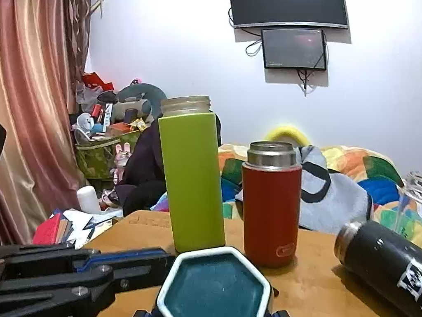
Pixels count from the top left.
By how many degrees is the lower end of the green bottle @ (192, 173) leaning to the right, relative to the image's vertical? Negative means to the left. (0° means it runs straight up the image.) 6
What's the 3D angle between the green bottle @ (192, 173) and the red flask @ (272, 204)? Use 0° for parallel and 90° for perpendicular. 3 degrees
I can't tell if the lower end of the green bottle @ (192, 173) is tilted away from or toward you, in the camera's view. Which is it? away from me
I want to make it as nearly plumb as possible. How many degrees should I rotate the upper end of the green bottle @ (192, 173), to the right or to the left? 0 degrees
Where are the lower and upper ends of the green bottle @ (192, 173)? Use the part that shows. (200, 250) and (185, 97)
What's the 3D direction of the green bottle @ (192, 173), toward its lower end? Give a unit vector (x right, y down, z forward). x=0.07, y=0.98, z=0.19
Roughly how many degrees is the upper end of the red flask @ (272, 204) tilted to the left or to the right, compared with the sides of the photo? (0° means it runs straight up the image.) 3 degrees to the right
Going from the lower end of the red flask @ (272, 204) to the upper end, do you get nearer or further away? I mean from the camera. nearer
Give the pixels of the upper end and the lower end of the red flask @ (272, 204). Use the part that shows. (274, 141) and (267, 266)
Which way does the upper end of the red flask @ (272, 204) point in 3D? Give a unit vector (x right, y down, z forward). x=-0.04, y=-0.99, z=-0.14
